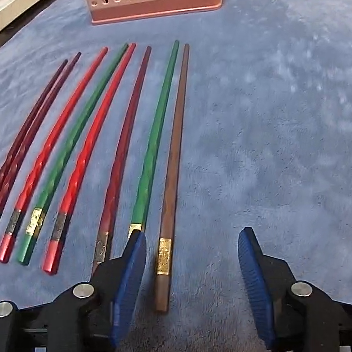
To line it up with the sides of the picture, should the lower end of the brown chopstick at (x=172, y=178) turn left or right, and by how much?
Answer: Turn it 6 degrees right.
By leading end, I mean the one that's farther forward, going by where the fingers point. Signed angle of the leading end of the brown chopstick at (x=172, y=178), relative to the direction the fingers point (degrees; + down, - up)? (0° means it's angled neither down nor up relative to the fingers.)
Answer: -40
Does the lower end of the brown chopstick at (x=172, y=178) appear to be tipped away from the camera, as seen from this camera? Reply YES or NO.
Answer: NO
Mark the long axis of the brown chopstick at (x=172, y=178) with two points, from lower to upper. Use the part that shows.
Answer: (x=160, y=313) and (x=187, y=44)
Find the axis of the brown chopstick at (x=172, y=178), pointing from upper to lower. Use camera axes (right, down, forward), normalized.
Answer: (-0.08, 0.83, -0.56)
